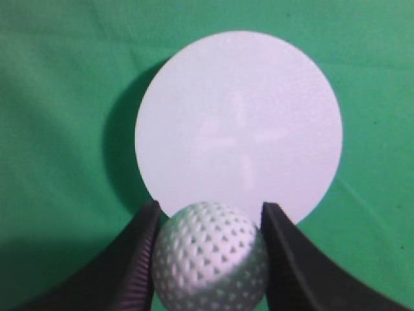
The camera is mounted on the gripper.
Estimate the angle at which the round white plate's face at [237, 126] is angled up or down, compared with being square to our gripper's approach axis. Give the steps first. Normal (right, down, forward): [0.08, 0.09, -0.99]
Fingers: [0.01, -0.39, 0.92]
Result: Up by 18 degrees.
